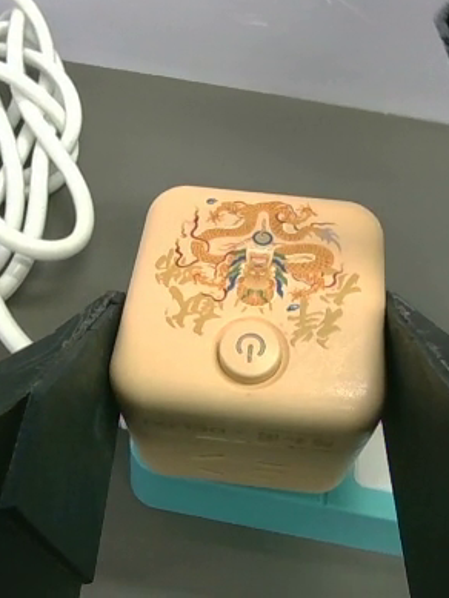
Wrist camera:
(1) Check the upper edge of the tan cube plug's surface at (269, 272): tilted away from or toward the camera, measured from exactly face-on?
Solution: away from the camera
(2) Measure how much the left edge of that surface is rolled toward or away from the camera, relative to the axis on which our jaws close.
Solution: 3° toward the camera
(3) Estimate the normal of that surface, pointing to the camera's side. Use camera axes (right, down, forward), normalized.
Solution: x=0.01, y=-0.48, z=-0.88
